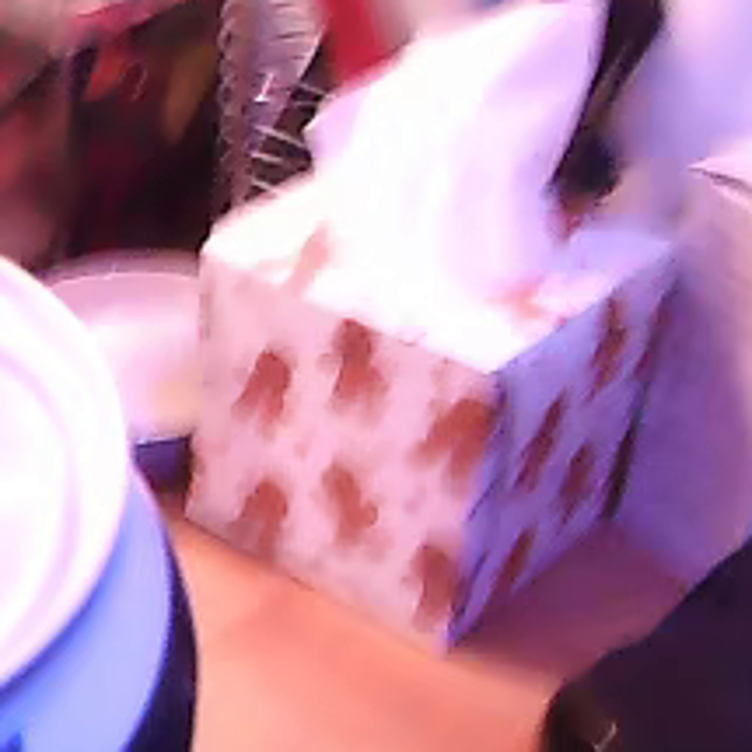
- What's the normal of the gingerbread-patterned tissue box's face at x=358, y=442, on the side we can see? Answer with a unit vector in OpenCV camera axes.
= [-0.58, 0.44, -0.69]
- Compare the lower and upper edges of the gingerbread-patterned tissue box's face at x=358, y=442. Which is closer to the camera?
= upper
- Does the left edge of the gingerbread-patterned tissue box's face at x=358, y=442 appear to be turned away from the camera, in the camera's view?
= yes
